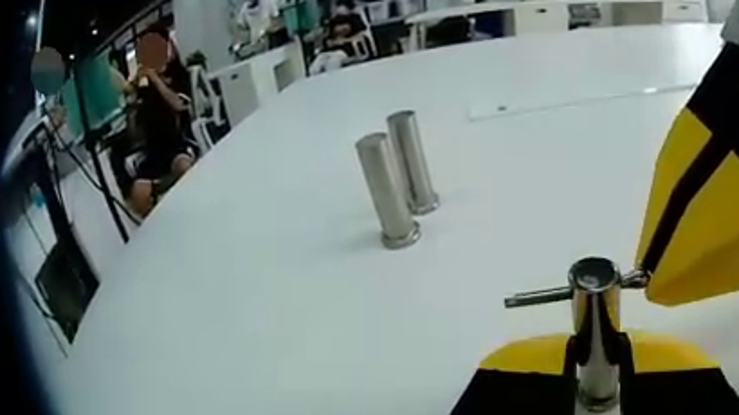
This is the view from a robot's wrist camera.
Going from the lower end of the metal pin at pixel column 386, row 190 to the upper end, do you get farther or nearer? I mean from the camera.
nearer

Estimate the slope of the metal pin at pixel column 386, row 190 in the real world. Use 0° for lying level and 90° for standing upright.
87°

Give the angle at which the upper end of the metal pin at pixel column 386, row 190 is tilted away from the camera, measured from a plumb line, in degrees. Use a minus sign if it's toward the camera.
3

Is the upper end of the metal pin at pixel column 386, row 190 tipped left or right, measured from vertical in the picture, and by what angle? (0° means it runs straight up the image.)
left by 18°

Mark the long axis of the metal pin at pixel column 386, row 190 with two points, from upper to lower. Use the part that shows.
column 370, row 134 and column 406, row 246

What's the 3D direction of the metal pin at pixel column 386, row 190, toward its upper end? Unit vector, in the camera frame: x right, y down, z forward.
x=-0.32, y=-0.85, z=-0.42

